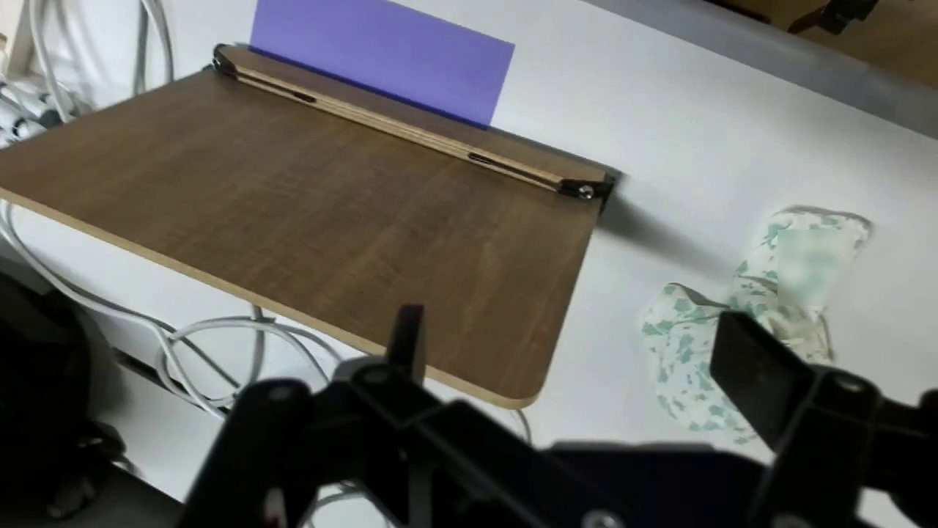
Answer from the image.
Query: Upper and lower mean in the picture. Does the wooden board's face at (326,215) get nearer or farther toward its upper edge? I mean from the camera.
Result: farther
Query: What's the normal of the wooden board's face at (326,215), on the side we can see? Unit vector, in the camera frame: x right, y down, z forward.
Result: [0.18, -0.76, -0.62]
